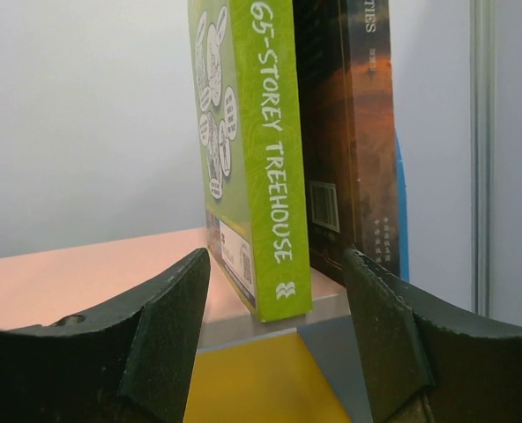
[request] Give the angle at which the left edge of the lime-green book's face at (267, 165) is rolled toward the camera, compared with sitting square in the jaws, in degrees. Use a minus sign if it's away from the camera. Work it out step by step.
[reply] Normal (right, down, forward): [0.17, 0.10, -0.98]
Line between the fingertips: [1.00, 0.01, -0.06]
Result: 13
